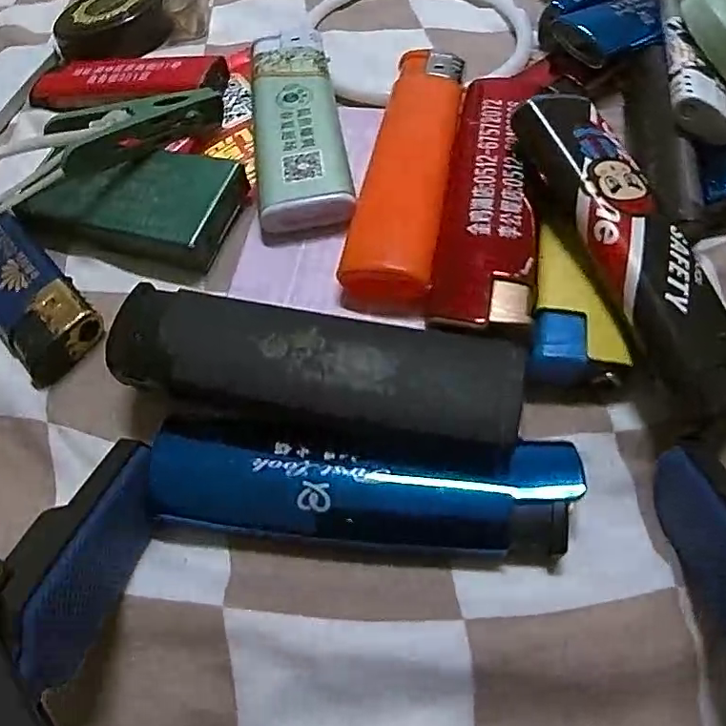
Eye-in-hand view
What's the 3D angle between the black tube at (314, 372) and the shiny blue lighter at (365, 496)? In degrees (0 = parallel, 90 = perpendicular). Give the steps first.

Ends: left (107, 331); right (524, 404)
Axis, right to left (right, down, forward): (-0.97, -0.15, 0.16)
Other ends: right (586, 508); left (147, 464)
Other axis, left to right: (0.99, 0.08, -0.13)
Result: 5 degrees

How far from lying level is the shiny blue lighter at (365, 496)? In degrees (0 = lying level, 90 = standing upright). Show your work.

Ends: left (147, 464); right (586, 508)
Axis, right to left (right, down, forward): (-0.99, -0.08, 0.13)
Up: (-0.09, -0.45, -0.89)
Result: 1 degree

